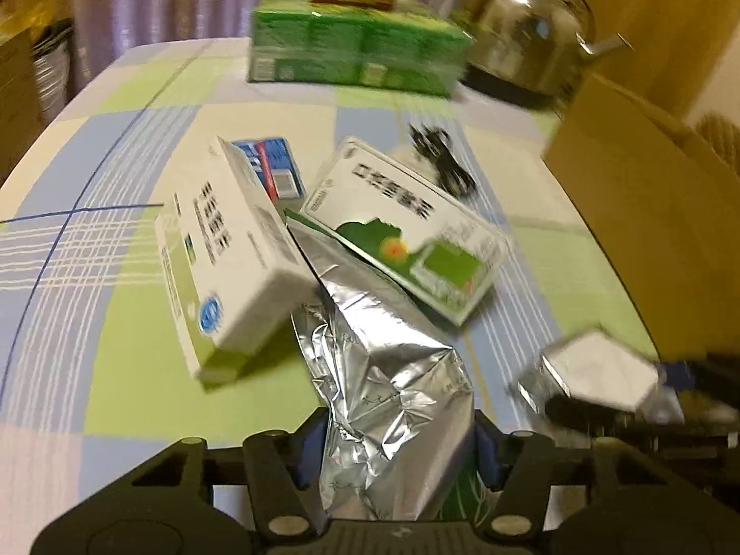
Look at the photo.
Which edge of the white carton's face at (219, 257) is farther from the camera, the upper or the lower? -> Upper.
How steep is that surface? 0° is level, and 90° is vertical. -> 48 deg.
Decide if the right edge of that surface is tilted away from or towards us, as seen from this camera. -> Towards.
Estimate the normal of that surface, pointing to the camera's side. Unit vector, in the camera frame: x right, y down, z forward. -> (-0.51, -0.22, -0.83)
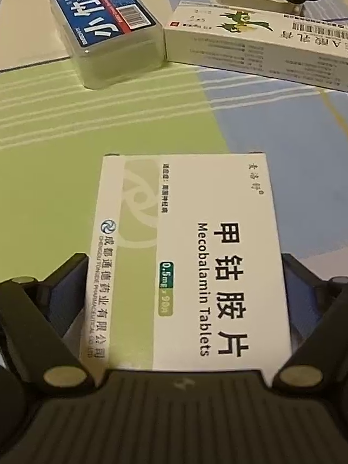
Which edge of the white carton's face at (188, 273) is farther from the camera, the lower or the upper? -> Upper.
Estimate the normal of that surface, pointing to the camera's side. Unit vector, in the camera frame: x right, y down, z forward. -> (-0.06, -0.49, -0.87)
